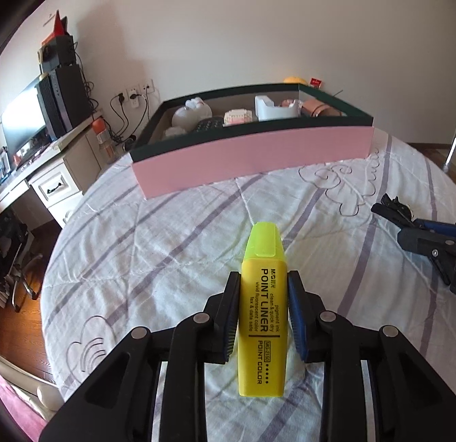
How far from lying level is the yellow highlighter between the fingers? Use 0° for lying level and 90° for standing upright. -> 12 degrees.
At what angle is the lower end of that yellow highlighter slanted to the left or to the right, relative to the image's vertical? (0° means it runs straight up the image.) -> 1 degree to the left.
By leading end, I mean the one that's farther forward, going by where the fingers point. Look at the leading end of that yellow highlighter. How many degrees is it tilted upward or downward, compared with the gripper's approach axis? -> 44 degrees upward.
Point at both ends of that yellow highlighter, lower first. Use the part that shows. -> (261, 397) and (264, 221)
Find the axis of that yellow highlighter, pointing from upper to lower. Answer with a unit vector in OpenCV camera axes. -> x=-0.10, y=0.86, z=-0.51
